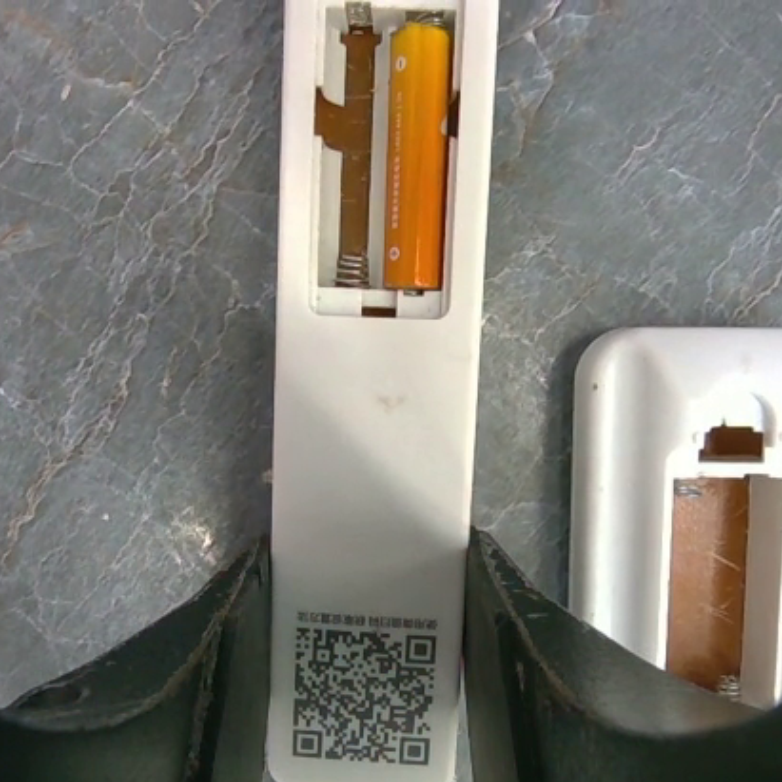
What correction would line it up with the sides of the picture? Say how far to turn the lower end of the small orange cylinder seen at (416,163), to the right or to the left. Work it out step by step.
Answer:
Ends: lower (415,290); upper (418,21)
Result: Turn it right by 1°.
